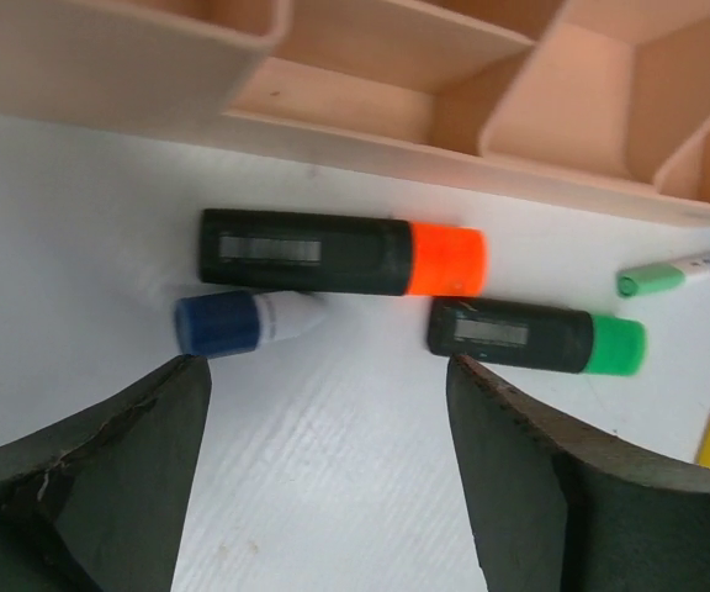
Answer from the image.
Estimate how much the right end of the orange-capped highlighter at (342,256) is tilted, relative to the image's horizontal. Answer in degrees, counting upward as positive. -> -5
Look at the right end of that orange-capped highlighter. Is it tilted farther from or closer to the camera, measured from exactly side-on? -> farther from the camera
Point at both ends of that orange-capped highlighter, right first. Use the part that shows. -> (486,268) and (199,244)
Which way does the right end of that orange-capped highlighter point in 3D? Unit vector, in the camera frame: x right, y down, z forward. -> (0.93, 0.05, 0.37)
